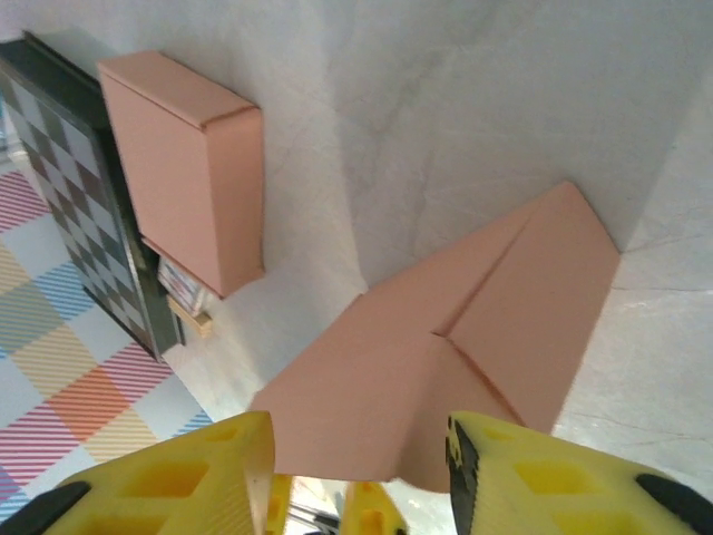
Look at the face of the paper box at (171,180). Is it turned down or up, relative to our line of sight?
Down.
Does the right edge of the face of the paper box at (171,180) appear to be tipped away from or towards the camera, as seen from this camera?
Towards.
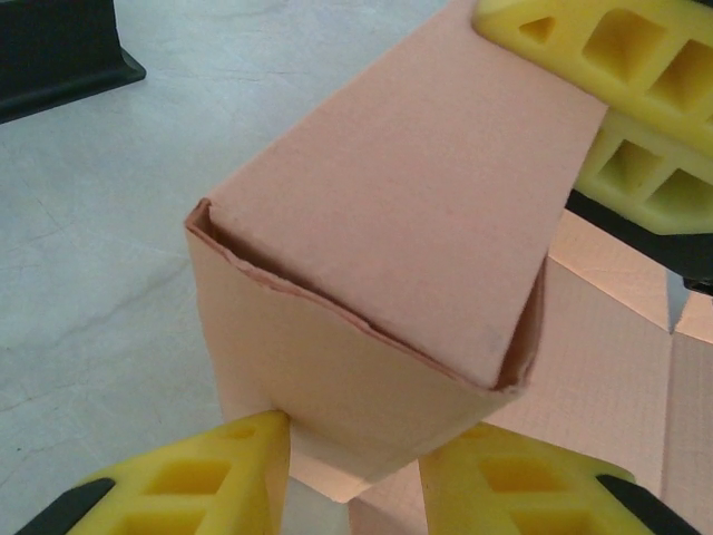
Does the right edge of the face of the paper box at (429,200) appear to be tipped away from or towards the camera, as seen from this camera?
Away.
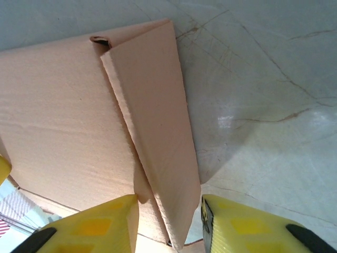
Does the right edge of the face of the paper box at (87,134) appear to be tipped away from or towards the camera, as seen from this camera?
Towards.
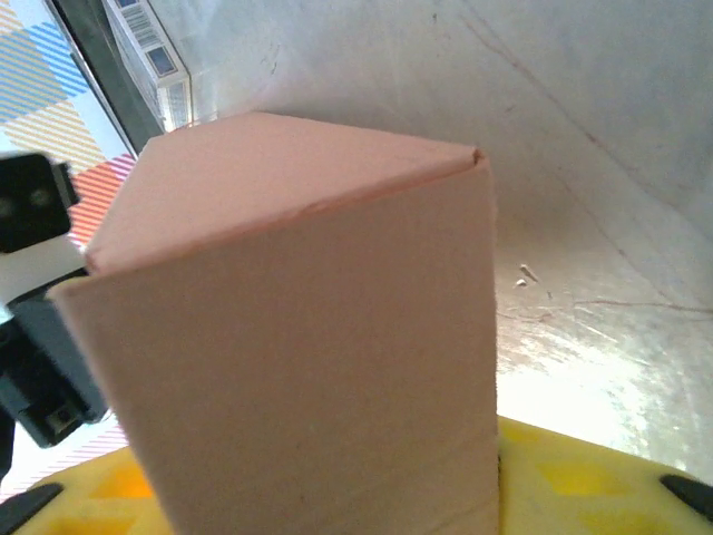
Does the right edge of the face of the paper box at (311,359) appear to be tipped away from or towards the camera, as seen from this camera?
Away.
